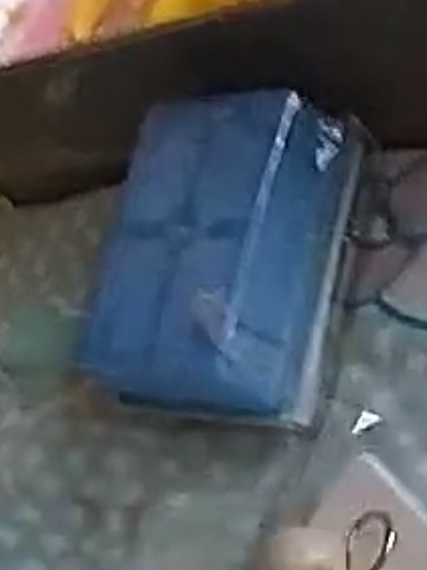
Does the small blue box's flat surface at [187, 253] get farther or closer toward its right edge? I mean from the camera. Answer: Closer.
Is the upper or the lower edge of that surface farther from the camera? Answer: The upper edge.
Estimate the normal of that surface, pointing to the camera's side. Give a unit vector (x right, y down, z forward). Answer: (-0.63, -0.36, -0.69)
